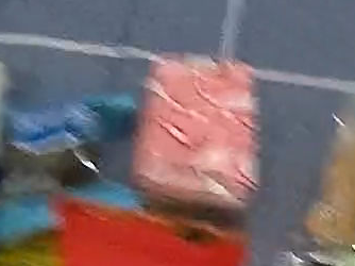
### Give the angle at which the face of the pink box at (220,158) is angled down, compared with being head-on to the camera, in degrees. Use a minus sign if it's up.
-29

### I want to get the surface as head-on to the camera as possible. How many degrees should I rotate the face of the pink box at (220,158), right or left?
turn it 4° left

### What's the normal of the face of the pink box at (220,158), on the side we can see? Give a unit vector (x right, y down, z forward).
(0.00, -0.52, -0.86)

